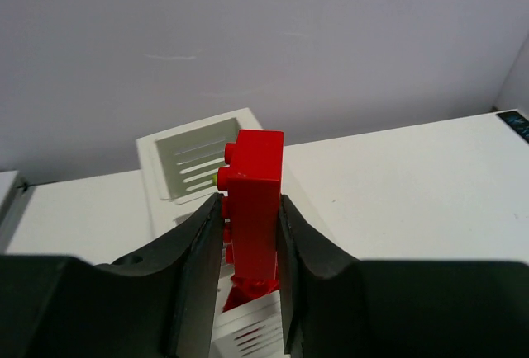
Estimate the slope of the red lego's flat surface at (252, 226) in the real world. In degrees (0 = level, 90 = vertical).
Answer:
84 degrees
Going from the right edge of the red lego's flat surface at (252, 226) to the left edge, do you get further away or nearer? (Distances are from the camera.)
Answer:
Further away
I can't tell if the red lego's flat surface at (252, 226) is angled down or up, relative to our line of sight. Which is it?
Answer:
Down
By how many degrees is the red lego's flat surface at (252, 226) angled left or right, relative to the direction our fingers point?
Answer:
Left by 5 degrees
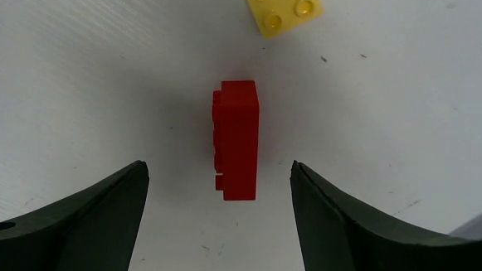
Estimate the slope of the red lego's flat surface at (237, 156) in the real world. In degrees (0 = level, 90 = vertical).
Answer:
3 degrees
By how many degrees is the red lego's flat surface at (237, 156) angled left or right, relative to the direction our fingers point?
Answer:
Right by 5 degrees
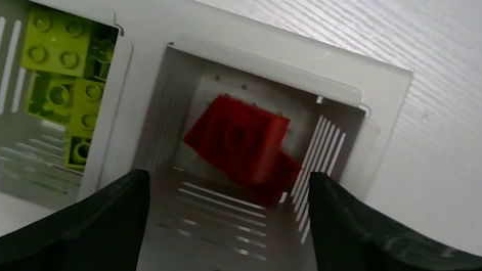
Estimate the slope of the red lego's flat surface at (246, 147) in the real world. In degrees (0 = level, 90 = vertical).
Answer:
23 degrees
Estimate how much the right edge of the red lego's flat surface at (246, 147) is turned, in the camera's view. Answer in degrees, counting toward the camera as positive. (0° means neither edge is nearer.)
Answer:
23
